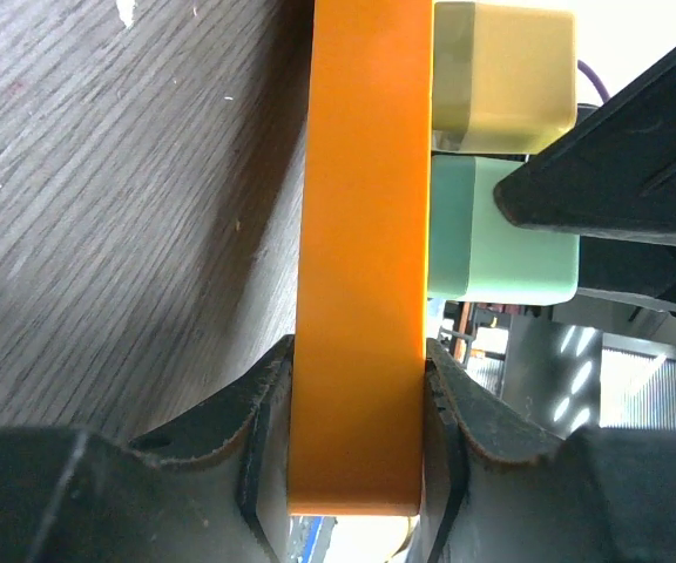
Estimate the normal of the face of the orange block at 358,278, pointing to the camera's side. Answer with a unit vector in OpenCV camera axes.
[0.00, -0.13, -0.99]

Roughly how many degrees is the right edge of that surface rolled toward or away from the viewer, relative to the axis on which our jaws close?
Away by 3 degrees

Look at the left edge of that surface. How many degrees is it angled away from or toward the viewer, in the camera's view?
Toward by 2 degrees

